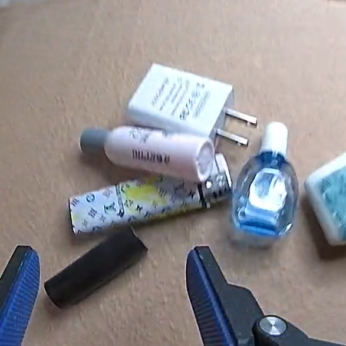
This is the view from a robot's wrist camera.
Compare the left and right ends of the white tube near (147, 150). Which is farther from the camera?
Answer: Left
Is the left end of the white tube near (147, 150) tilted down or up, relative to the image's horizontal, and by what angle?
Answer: Up by 13°
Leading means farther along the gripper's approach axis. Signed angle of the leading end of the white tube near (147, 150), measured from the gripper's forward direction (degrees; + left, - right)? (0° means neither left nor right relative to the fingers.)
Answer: 49
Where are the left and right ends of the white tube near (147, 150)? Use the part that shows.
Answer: (80, 135) and (214, 166)
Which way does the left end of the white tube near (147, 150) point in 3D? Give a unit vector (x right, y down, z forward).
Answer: x=-0.85, y=-0.22, z=0.48
